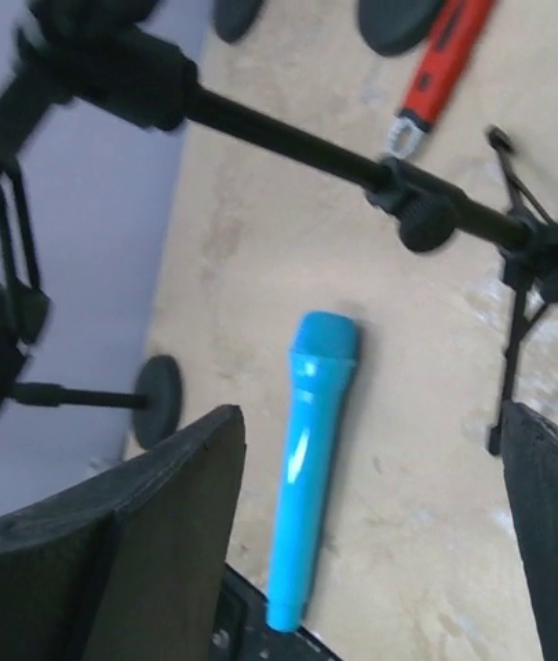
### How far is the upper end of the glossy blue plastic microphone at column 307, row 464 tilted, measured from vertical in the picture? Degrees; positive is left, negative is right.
-9

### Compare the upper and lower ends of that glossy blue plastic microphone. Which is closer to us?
Upper.

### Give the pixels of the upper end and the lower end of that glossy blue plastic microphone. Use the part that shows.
column 330, row 312 and column 281, row 631

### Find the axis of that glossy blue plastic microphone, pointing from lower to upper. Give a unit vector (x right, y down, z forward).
[0.15, -0.99, -0.09]

